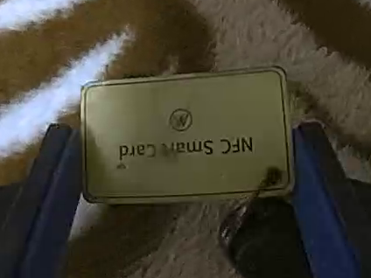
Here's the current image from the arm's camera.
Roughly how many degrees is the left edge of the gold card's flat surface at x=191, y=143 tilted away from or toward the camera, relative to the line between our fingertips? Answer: Away by 14 degrees.
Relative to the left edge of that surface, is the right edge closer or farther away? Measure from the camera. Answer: Closer.
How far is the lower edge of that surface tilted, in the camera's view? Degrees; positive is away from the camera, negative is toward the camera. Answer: -2
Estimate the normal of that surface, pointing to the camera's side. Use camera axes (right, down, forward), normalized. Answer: x=-0.22, y=-0.04, z=-0.97
